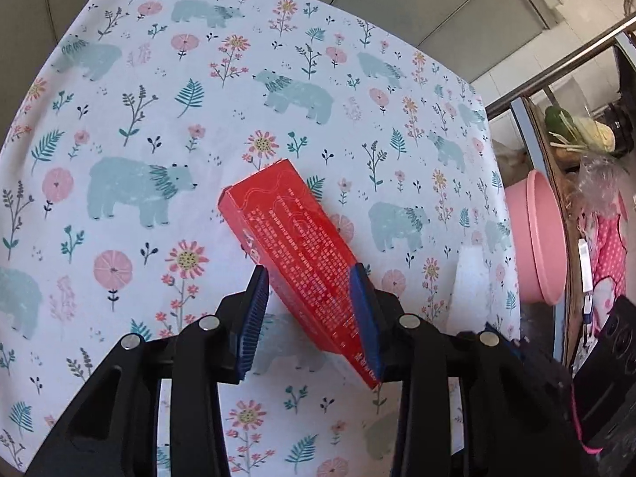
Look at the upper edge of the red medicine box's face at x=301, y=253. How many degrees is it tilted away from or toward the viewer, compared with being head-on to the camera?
8° away
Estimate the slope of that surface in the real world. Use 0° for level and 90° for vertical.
1°
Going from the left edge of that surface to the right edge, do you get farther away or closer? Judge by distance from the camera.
farther away
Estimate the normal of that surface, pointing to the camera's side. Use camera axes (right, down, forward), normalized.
[0.44, -0.18, -0.88]
